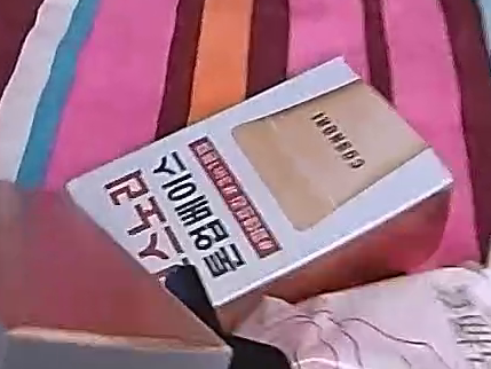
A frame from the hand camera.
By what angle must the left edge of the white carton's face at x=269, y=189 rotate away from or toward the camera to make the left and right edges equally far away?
Turn it 3° toward the camera
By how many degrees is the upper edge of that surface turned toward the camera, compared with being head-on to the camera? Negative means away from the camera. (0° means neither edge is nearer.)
-35
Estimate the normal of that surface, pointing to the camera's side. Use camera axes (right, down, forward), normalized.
x=-0.07, y=-0.58, z=-0.81
